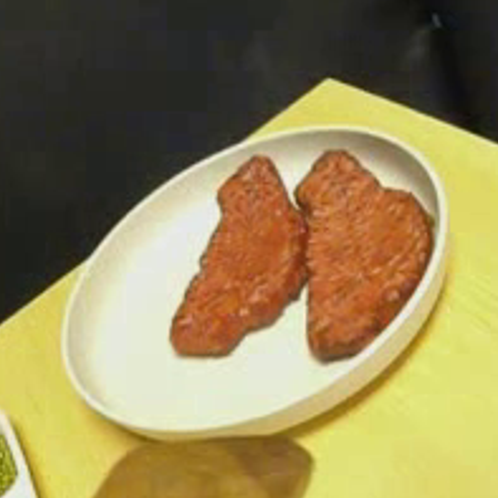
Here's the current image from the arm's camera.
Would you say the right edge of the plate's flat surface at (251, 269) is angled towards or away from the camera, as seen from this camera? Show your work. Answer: Normal (right, down, forward): x=-0.52, y=-0.60, z=-0.61
Result: towards the camera
